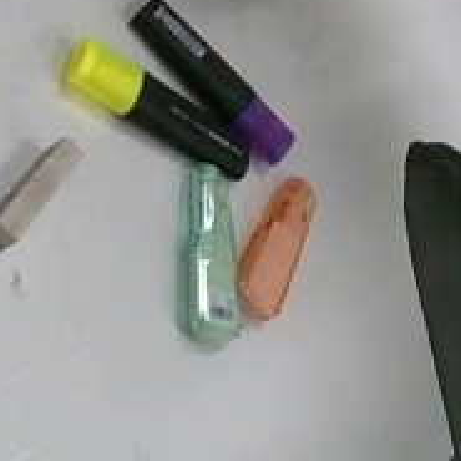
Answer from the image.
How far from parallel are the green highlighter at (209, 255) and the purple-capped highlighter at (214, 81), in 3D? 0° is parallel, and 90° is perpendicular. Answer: 59 degrees.
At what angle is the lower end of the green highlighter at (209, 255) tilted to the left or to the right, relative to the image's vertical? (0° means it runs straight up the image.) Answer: 2 degrees to the right.
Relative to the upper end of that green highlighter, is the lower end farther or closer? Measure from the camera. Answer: Closer.
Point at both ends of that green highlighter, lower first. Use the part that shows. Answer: (212, 347) and (206, 165)
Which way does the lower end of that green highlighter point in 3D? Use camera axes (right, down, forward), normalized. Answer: (0.04, 0.90, -0.44)
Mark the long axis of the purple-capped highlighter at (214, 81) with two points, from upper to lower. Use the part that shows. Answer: (142, 9) and (286, 154)
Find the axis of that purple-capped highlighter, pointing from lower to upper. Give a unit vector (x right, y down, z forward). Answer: (-0.70, -0.67, -0.26)
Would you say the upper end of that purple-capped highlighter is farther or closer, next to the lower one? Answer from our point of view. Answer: Closer.
